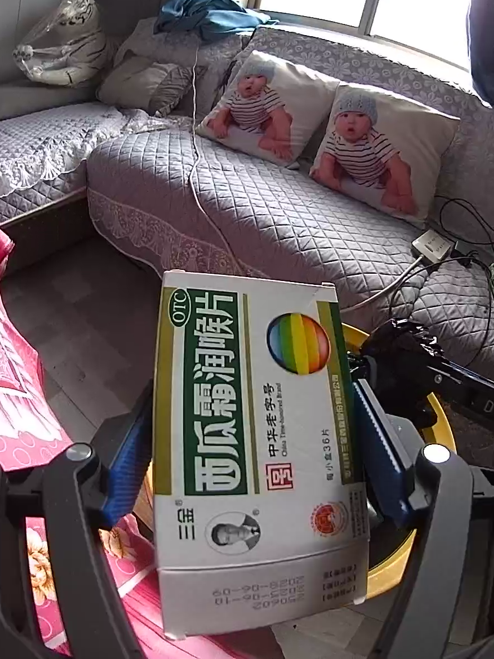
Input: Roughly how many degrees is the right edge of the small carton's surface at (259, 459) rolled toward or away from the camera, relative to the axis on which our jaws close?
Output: away by 15°
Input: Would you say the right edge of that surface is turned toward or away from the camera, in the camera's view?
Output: away
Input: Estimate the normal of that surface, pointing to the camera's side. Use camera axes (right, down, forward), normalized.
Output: x=0.25, y=-0.42, z=-0.87
